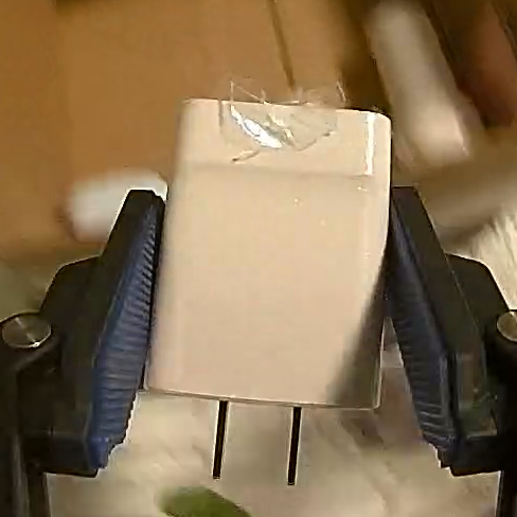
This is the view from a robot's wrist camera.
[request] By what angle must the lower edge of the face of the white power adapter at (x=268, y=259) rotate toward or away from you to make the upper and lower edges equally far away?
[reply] turn it away from me by 8 degrees
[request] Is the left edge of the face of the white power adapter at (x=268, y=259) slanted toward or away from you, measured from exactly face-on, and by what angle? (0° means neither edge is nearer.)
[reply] toward by 1 degree
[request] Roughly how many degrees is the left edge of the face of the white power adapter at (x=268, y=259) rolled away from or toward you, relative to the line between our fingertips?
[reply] 0 degrees
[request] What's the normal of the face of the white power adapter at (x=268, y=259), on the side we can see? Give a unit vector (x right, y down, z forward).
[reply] (0.00, -0.14, -0.99)
